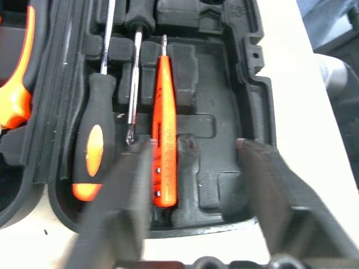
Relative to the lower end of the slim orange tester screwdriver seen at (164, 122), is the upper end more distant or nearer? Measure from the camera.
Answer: more distant
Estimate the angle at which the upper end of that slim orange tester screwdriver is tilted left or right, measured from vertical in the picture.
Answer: 0 degrees
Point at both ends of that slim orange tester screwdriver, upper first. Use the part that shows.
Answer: (164, 35) and (164, 207)
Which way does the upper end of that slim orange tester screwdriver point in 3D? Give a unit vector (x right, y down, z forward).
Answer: (-0.02, -0.95, 0.30)
